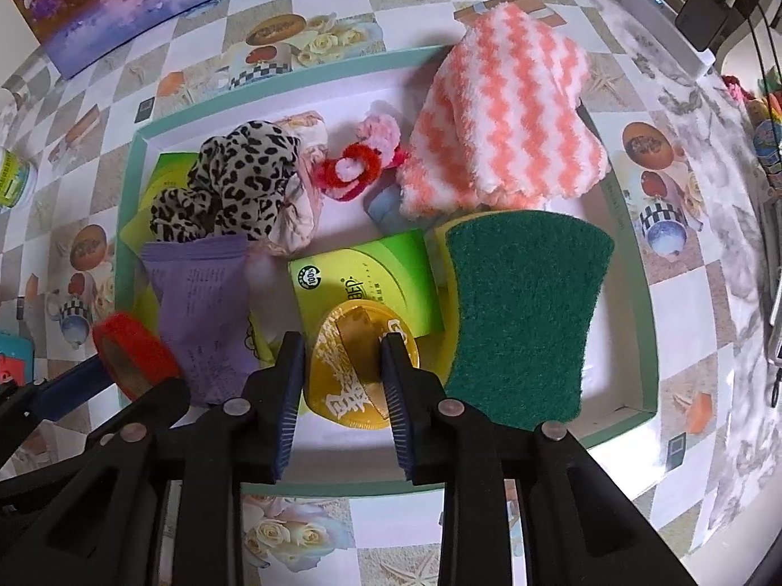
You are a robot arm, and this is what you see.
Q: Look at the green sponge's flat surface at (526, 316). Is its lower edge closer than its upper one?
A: no
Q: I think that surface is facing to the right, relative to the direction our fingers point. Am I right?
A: no
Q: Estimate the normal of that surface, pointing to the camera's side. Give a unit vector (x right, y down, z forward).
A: [-0.03, 0.23, -0.97]
